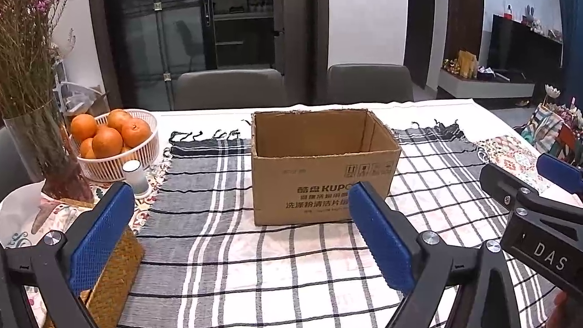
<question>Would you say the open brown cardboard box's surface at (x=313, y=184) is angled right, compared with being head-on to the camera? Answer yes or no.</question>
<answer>yes</answer>
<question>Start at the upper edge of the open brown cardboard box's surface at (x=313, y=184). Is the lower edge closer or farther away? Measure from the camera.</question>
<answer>farther away</answer>
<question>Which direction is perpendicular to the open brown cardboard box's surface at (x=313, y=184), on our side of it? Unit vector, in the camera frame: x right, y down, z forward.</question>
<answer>[0.10, 0.61, -0.78]</answer>
